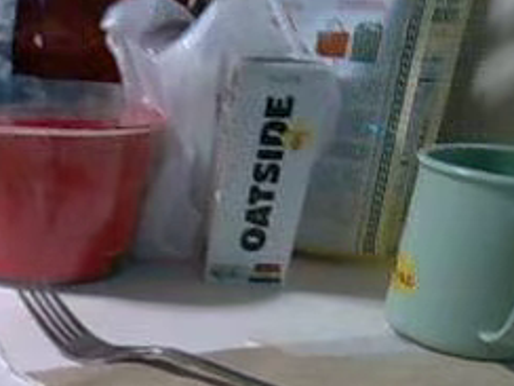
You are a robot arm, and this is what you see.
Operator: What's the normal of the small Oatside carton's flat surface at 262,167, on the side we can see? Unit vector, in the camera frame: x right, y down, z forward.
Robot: (0.14, 0.31, -0.94)
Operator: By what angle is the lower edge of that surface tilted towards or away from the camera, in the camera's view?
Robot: 17 deg away
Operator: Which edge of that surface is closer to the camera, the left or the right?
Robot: Left
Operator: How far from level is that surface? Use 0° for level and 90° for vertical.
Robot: 83 deg
